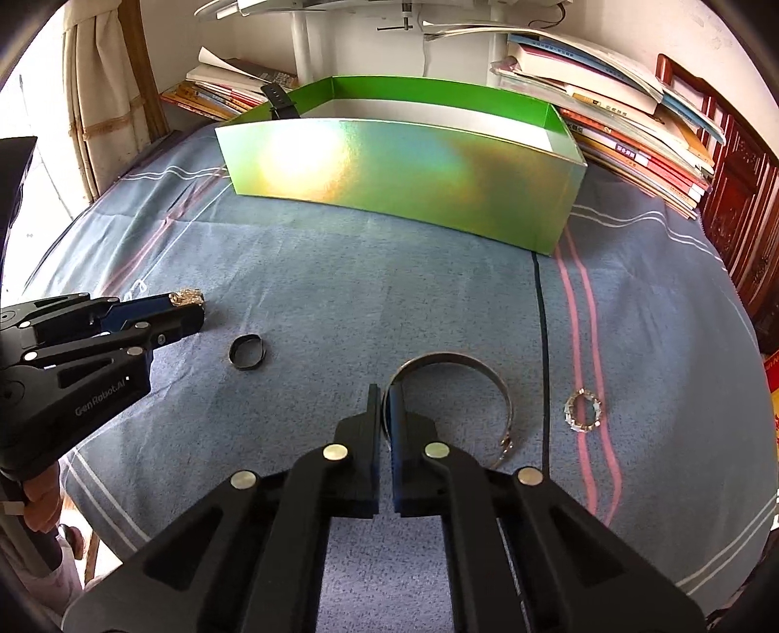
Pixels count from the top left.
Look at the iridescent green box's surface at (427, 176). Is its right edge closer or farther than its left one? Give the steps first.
Normal (right, down, forward): (-0.34, 0.78, -0.53)
Result: closer

